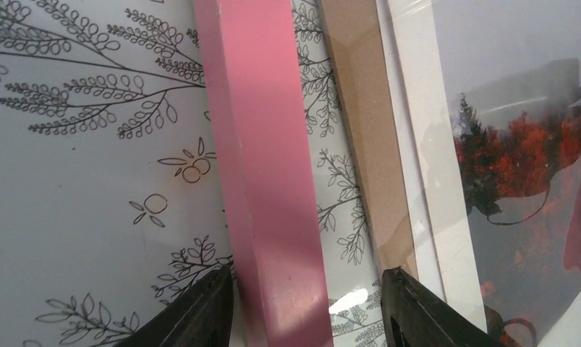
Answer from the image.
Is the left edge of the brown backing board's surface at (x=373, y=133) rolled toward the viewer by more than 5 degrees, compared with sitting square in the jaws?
yes
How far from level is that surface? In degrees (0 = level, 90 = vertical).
1 degree
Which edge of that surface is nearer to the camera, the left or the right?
the left edge
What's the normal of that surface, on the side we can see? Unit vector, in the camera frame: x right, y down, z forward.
[0.43, 0.05, -0.90]
